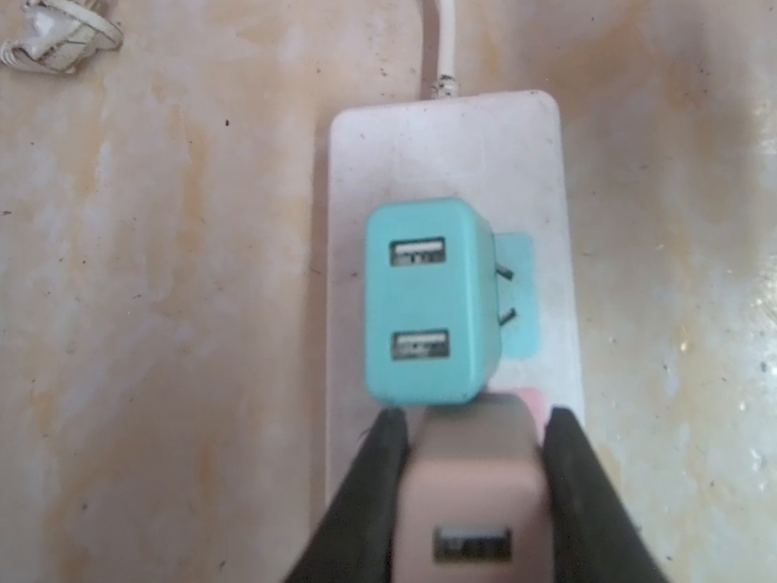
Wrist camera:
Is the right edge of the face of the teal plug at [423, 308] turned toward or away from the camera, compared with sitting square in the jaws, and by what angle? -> Toward by 6°.
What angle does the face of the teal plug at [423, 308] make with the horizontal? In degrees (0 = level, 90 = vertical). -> 2°.
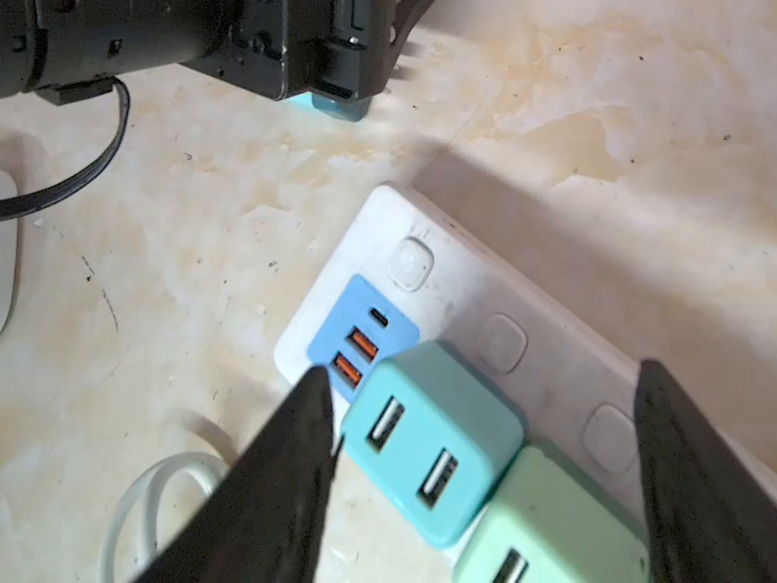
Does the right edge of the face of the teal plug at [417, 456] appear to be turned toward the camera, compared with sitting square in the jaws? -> Yes.
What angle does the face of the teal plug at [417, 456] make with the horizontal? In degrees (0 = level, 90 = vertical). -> 0°.
